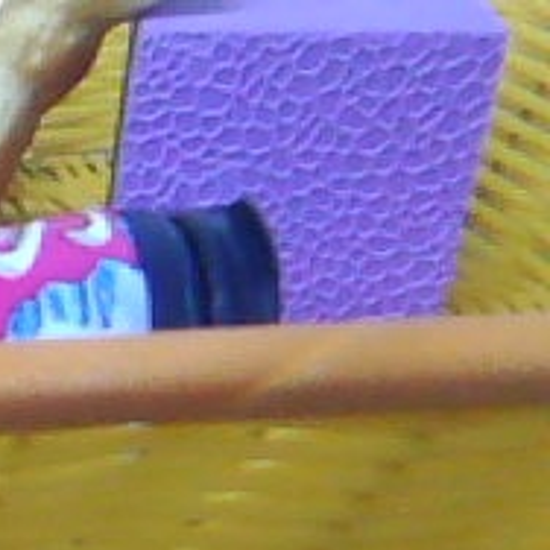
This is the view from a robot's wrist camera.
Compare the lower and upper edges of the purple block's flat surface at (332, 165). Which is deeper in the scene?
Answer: Lower.
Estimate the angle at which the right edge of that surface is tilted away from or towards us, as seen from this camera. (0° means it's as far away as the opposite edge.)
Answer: 7° away.
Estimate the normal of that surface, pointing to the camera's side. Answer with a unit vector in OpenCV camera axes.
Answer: (0.09, 0.35, -0.93)
